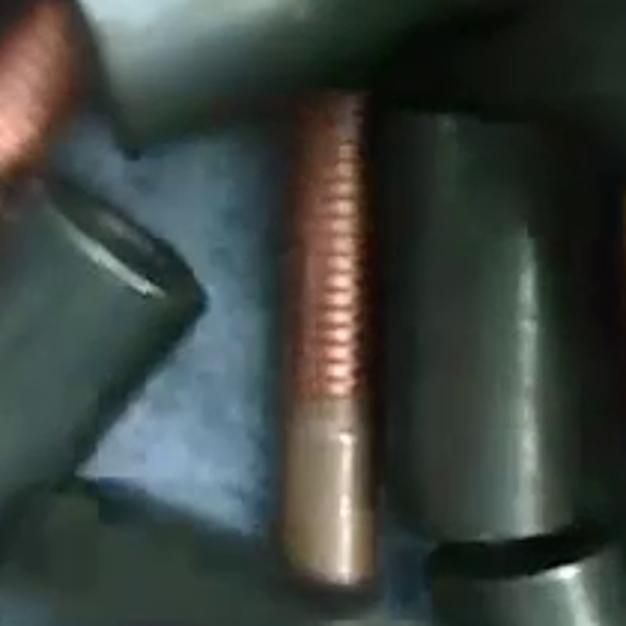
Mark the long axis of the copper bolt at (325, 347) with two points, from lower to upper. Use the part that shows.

(326, 589) and (324, 93)

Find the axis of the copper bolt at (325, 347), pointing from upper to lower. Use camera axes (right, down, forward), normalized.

(-0.01, 1.00, 0.03)

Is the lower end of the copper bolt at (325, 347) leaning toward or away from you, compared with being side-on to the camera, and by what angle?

3° away from me

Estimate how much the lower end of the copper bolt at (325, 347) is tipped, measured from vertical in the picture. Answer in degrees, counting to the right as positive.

0

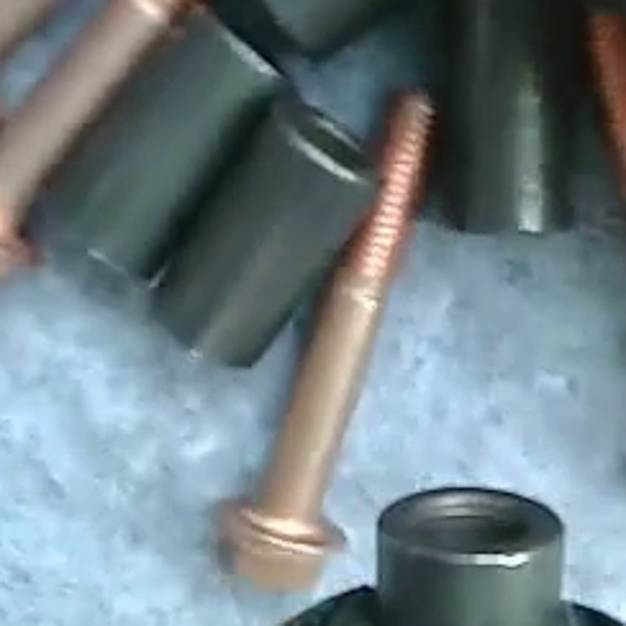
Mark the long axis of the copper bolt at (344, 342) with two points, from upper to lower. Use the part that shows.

(429, 97) and (258, 586)

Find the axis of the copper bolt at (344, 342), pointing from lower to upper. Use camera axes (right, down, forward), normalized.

(0.33, -0.94, -0.11)

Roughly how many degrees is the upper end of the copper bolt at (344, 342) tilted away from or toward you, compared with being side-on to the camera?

8° toward me

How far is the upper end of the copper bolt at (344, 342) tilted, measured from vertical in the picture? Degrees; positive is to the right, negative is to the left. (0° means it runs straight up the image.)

19

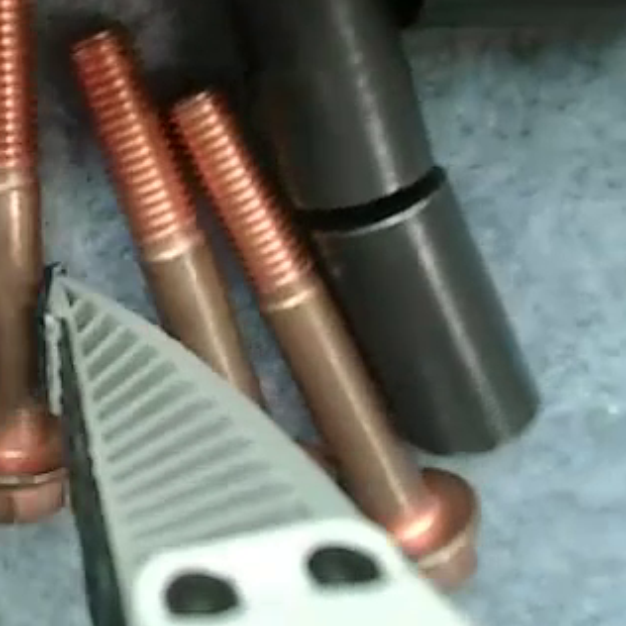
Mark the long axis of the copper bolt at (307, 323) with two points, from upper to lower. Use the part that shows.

(190, 97) and (445, 590)

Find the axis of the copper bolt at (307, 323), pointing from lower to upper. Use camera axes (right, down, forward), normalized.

(-0.41, -0.85, -0.34)

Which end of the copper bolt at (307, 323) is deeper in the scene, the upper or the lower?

the lower end

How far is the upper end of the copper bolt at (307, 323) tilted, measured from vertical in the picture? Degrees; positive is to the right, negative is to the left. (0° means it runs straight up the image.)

-27

